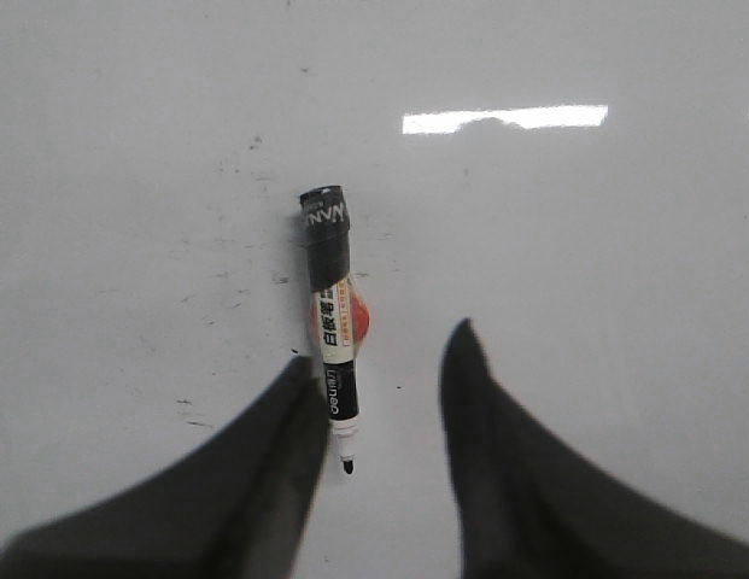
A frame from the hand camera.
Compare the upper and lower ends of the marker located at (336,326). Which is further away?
Lower
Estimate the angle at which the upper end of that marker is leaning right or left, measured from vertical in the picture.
Left by 5 degrees
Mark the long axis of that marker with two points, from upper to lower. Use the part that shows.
(325,186) and (349,473)
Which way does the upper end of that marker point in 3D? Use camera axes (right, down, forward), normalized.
(-0.07, -0.97, -0.21)
